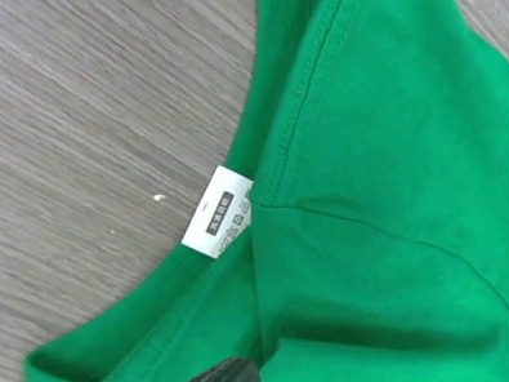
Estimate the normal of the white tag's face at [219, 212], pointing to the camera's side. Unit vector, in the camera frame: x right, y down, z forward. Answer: x=0.01, y=-0.13, z=-0.99
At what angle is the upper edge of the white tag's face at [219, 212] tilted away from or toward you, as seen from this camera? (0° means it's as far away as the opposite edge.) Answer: away from me by 5 degrees
